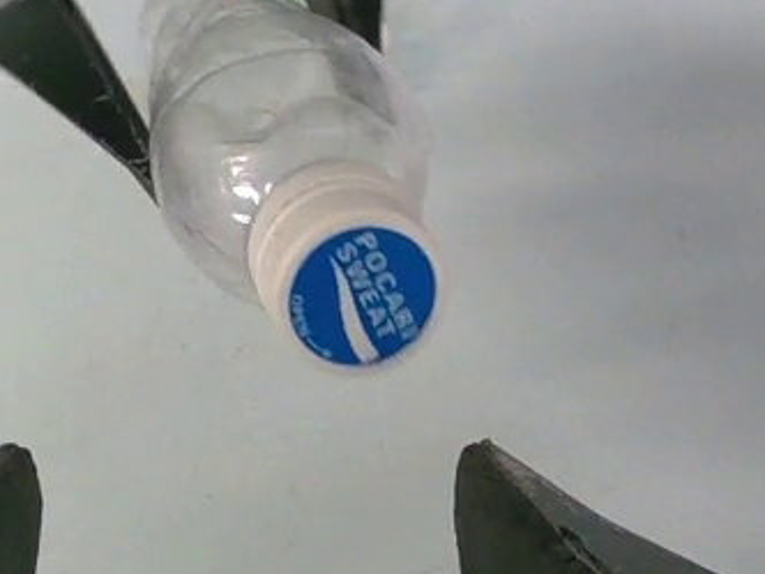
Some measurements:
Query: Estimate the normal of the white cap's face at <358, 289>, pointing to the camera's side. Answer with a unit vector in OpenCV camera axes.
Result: [0.22, 0.30, -0.93]
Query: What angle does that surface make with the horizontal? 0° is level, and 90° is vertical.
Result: 42 deg
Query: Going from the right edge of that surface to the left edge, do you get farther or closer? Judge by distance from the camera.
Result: closer
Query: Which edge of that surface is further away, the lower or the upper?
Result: lower
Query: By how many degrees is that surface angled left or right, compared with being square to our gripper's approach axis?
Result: right by 7 deg
